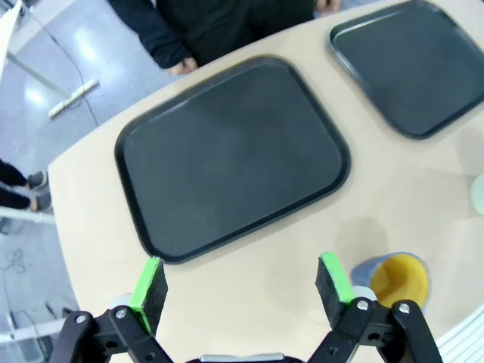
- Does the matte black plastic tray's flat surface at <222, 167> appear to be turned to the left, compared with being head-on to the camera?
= Yes.
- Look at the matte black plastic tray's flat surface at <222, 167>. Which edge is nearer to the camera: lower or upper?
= Lower.
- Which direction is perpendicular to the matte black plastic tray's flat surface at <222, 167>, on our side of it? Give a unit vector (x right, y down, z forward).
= (-0.17, -0.24, -0.96)
